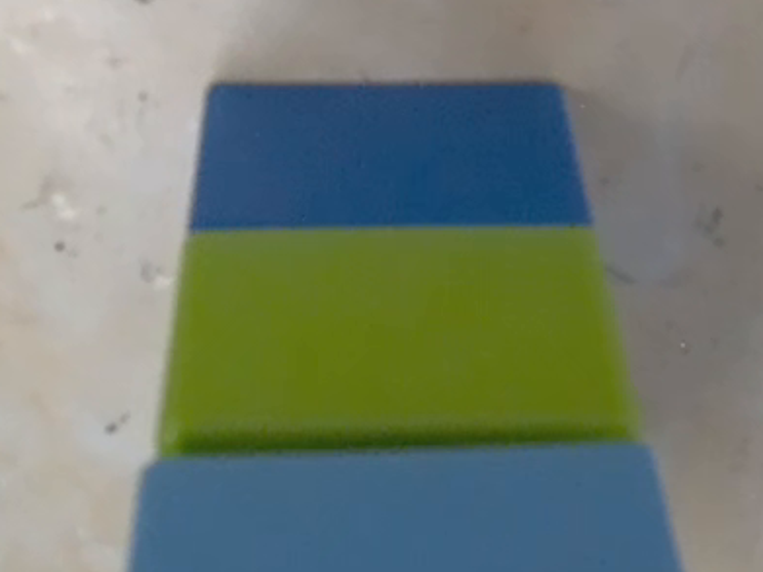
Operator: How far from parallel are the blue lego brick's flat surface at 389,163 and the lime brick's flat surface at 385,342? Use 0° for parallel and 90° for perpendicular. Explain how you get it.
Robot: Normal (right, down, forward): x=-0.01, y=-0.78, z=-0.62
Other normal: x=-0.01, y=-0.70, z=-0.72
Result: 8°.
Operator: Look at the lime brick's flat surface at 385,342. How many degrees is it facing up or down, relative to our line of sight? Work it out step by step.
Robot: Normal (right, down, forward): x=-0.01, y=-0.70, z=-0.72
Result: 42° up.
